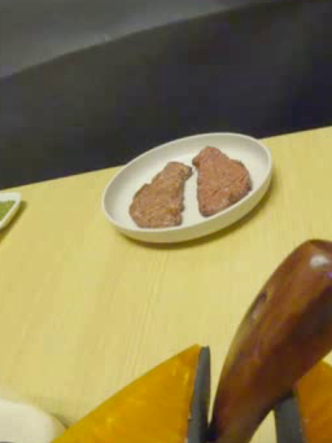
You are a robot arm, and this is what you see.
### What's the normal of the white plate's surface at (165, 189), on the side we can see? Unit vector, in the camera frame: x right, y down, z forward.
(-0.38, -0.71, -0.60)

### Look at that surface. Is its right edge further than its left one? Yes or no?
no

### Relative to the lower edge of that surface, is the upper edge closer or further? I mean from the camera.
further

